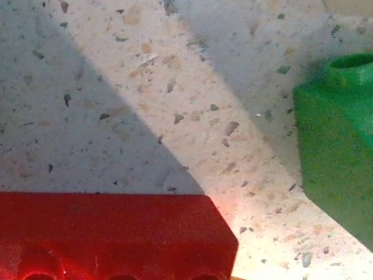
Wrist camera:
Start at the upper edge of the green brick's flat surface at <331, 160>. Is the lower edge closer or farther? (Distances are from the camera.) Farther
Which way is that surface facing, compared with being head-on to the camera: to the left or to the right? To the left
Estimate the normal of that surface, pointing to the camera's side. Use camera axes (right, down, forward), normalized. [-0.94, 0.30, -0.19]
